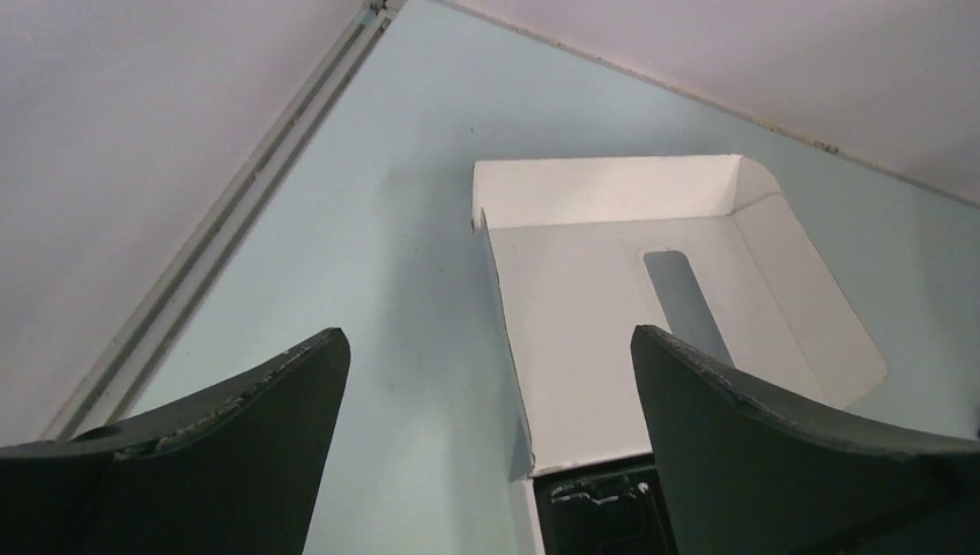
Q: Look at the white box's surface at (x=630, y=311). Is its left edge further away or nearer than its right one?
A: nearer
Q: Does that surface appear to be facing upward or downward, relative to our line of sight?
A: upward
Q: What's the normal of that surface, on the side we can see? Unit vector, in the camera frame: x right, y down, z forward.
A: [0.13, -0.54, -0.83]
